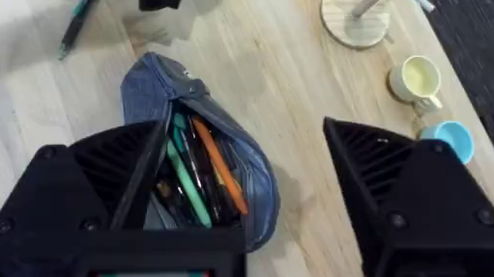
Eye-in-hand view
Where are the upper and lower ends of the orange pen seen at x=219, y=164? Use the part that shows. x=194, y=116 and x=246, y=214
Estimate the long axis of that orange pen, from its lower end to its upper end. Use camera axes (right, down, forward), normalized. [-0.47, -0.88, -0.06]
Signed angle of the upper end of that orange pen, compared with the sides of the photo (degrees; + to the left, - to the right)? 28
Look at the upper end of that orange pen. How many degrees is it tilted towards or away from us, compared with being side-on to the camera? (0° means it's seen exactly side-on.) towards us by 5 degrees
